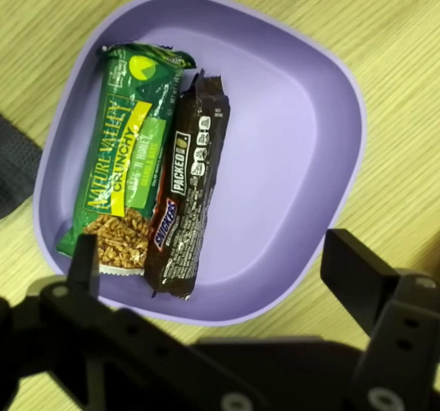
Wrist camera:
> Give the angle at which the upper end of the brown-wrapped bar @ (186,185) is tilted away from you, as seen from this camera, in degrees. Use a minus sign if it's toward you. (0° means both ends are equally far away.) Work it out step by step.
Ends: upper (209,71); lower (164,294)
Axis, lower to upper (right, down, forward): x=0.21, y=-0.95, z=-0.22
Result: -12
